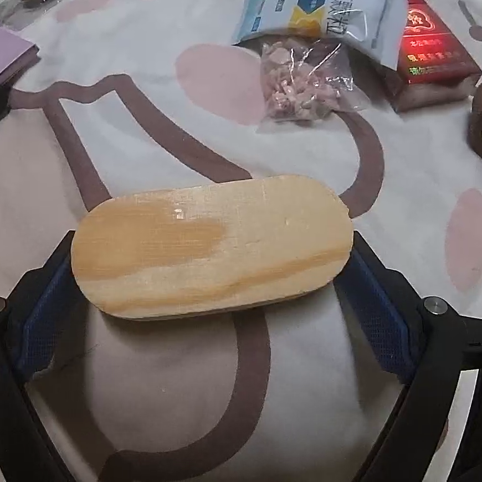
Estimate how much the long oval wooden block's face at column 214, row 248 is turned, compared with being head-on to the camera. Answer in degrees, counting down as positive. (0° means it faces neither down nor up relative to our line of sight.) -9
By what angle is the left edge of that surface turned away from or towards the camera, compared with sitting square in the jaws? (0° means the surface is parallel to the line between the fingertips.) Towards the camera by 1°.
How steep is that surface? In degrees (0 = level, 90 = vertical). 8°.
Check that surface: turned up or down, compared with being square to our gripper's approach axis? Up.
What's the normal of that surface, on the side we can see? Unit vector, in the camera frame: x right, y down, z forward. (0.10, -0.19, -0.98)
